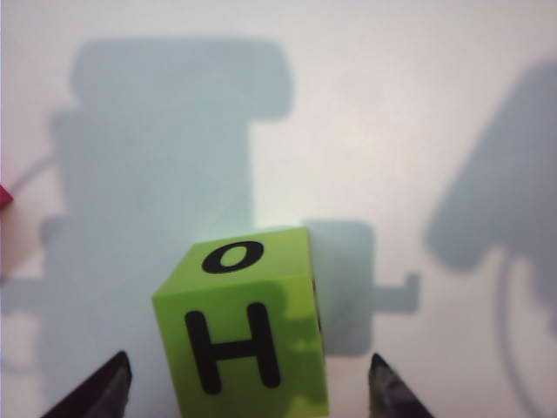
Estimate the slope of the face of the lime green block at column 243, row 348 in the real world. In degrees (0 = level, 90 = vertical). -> 0 deg
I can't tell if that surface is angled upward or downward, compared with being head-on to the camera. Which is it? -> downward
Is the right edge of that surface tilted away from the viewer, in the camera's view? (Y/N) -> N
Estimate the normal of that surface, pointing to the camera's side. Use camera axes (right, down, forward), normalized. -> x=-0.08, y=0.23, z=-0.97
